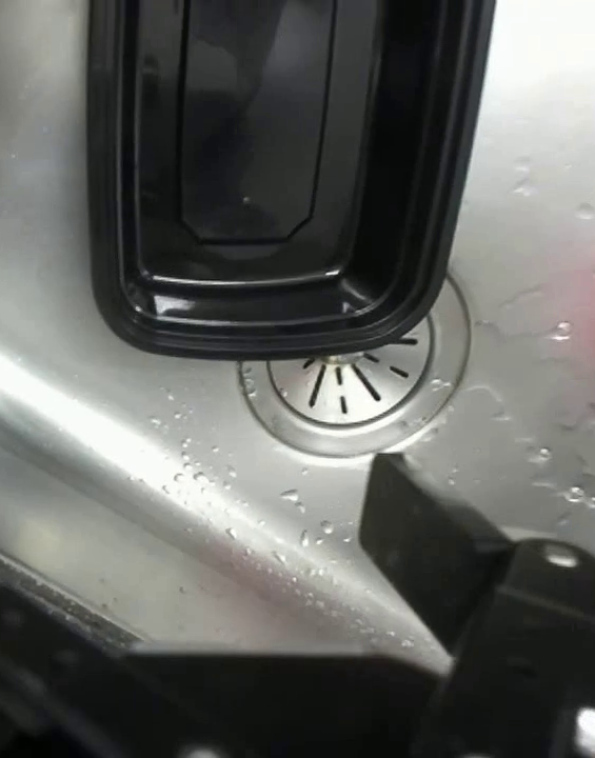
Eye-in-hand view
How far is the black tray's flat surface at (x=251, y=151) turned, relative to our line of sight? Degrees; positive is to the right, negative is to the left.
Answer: 13
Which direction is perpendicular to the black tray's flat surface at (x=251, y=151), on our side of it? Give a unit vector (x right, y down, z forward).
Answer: [0.28, 0.31, -0.91]
